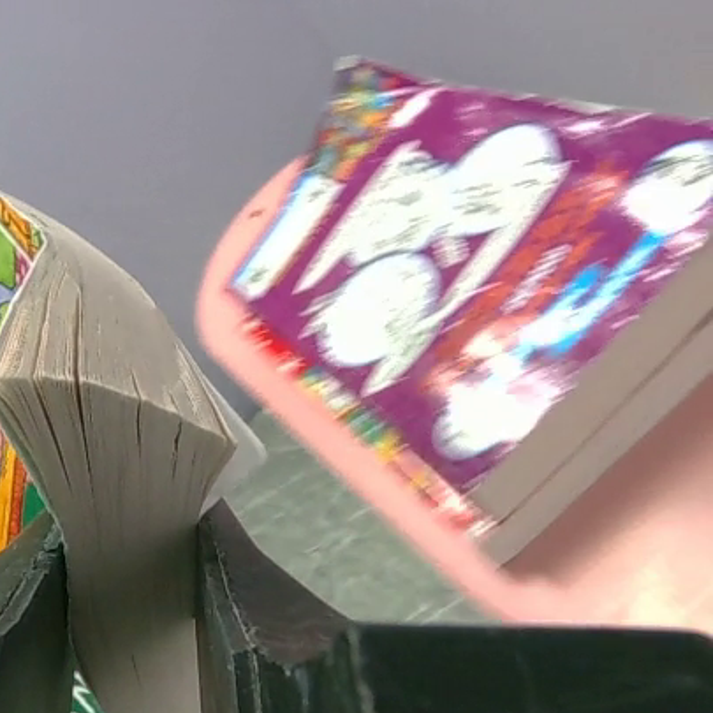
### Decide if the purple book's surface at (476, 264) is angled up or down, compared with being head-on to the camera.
Up

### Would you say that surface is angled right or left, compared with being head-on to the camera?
Left

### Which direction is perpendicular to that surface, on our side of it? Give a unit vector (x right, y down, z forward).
x=-0.61, y=-0.39, z=-0.69

